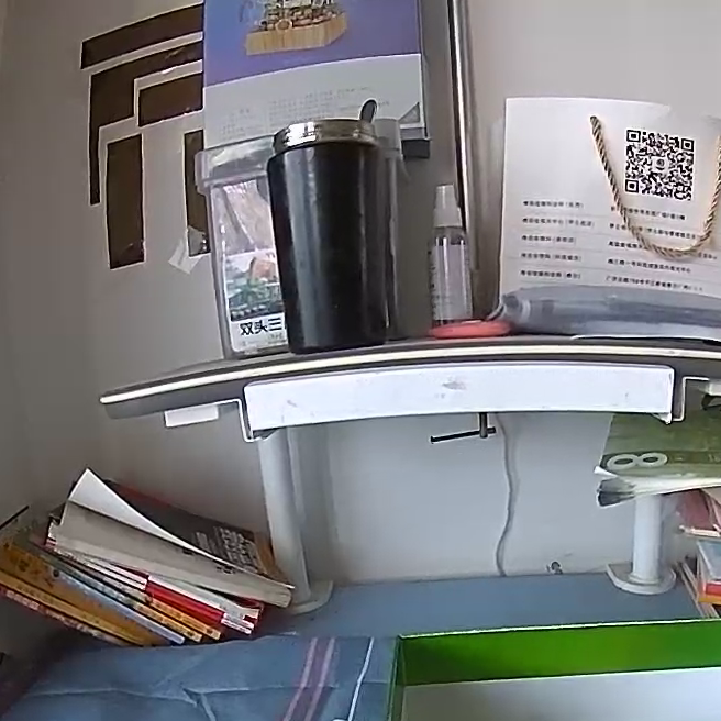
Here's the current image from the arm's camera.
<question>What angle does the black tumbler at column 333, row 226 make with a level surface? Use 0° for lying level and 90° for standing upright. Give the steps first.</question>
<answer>Ends: upper column 324, row 105; lower column 344, row 350
Axis, lower to upper (right, down, forward): [-0.11, -0.99, -0.09]
Up: [-0.10, -0.99, -0.06]
Result: 88 degrees</answer>
